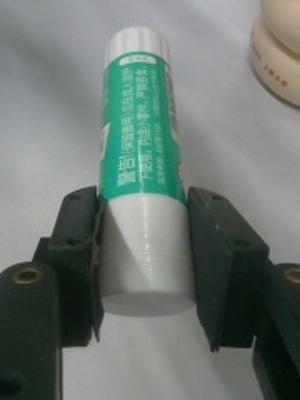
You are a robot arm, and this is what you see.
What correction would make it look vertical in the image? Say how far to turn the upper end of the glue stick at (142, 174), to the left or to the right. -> Turn it to the right by 3°.
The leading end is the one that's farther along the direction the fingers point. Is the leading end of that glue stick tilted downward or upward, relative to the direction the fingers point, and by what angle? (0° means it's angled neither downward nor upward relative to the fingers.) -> Upward by 44°.
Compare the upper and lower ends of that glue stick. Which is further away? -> The upper end.
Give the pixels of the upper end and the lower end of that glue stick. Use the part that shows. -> (134, 27) and (149, 315)
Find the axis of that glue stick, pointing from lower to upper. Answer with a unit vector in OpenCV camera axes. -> (-0.05, -0.88, 0.47)
